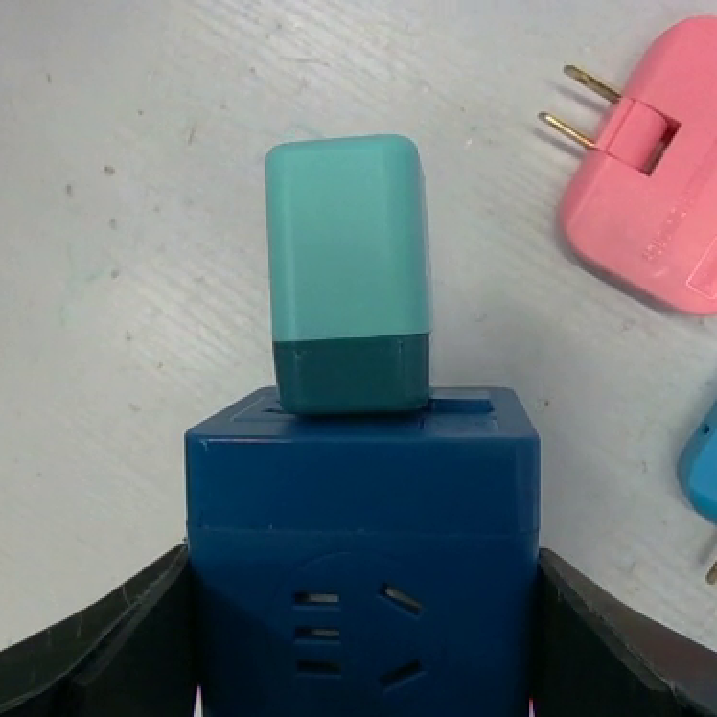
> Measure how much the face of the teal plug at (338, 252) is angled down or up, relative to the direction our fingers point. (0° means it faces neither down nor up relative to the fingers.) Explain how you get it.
Normal (right, down, forward): [-0.08, 0.03, -1.00]
Fingers: [0.01, -0.66, 0.75]
Result: up by 40 degrees
